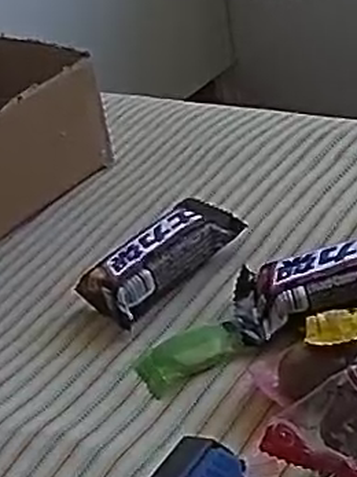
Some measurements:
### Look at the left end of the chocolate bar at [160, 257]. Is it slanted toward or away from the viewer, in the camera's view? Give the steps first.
Ends: left [87, 308]; right [234, 206]
Axis, right to left (right, down, forward): [-0.74, 0.48, -0.47]
Result: toward

